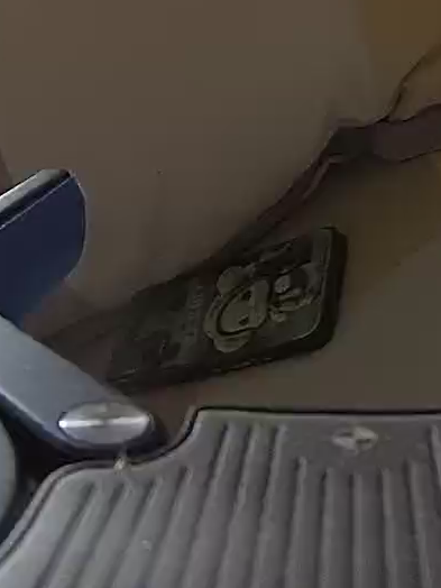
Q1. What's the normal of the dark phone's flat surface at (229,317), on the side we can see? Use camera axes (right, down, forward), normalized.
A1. [-0.64, -0.56, -0.53]

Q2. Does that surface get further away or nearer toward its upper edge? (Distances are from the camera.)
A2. further away

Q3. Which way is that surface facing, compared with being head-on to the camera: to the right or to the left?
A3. to the left

